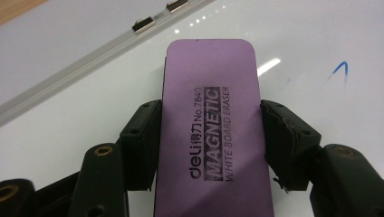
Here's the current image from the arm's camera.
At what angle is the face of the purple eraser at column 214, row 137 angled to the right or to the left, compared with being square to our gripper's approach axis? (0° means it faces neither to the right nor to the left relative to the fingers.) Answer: 2 degrees to the left.
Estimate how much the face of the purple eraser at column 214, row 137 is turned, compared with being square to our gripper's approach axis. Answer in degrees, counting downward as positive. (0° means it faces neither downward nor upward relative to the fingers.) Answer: -40
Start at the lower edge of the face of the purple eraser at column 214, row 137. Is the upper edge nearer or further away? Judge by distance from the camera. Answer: Further away.
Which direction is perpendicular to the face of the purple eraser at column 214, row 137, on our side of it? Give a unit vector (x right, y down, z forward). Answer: (-0.02, -0.38, -0.93)
